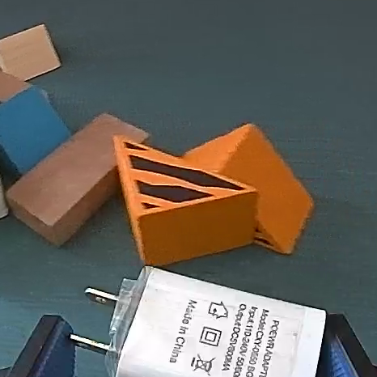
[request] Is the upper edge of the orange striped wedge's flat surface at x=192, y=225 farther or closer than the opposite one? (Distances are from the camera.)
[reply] closer
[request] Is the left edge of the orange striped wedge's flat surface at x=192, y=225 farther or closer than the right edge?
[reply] closer
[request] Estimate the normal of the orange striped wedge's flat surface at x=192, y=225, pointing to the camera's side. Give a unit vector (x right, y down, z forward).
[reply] x=0.26, y=0.69, z=-0.68
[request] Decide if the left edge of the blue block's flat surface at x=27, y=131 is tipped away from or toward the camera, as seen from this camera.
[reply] toward the camera
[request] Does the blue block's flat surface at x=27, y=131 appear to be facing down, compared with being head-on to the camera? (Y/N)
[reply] N
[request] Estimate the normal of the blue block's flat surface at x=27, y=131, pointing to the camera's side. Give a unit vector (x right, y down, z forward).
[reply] x=0.45, y=-0.17, z=-0.88
